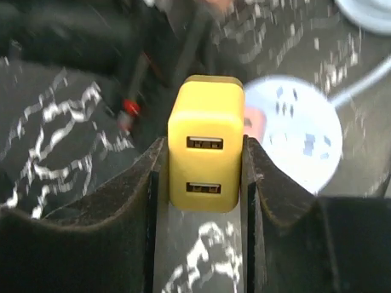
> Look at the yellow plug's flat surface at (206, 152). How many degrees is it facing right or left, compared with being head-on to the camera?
left by 8°
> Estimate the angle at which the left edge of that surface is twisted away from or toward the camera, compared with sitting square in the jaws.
away by 5°
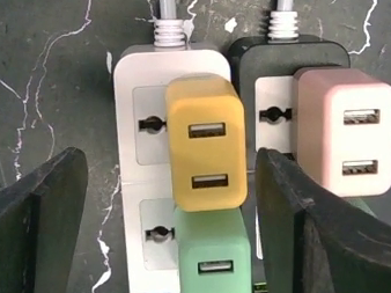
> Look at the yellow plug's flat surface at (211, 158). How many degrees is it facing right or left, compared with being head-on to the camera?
right by 4°
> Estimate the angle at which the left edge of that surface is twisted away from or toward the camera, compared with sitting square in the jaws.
toward by 2°
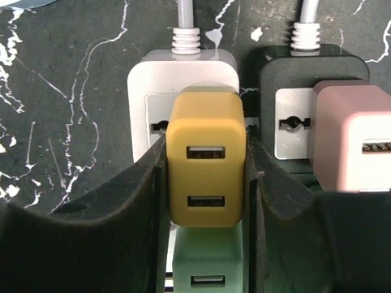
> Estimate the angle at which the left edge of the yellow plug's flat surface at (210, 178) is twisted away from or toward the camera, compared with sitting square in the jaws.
toward by 2°
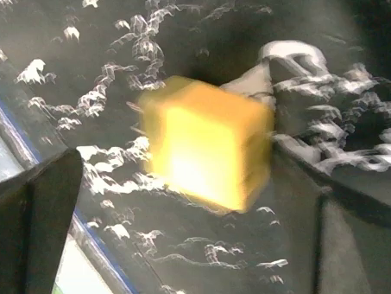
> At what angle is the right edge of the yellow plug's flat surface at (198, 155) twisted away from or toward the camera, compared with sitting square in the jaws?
toward by 35°
